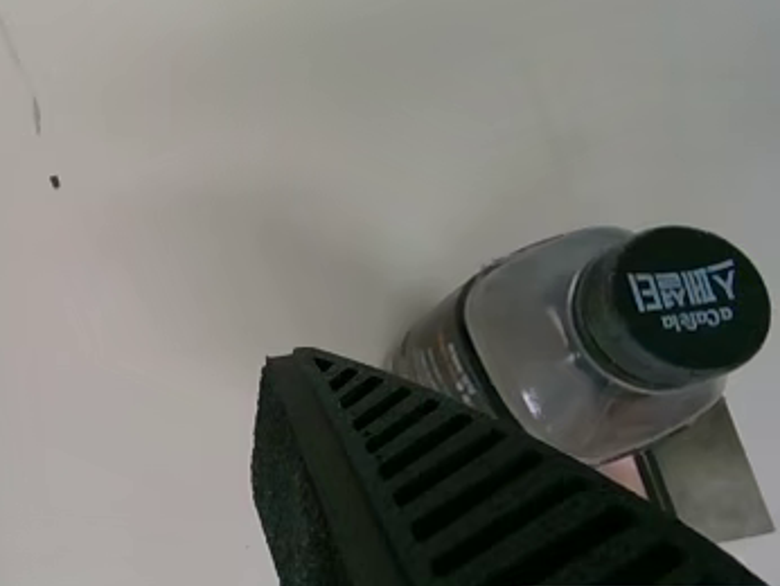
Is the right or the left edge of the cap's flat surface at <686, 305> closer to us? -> left
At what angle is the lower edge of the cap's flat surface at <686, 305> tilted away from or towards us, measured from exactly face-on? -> towards by 18 degrees
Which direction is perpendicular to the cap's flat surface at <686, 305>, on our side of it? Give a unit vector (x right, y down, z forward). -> (0.30, -0.28, -0.91)
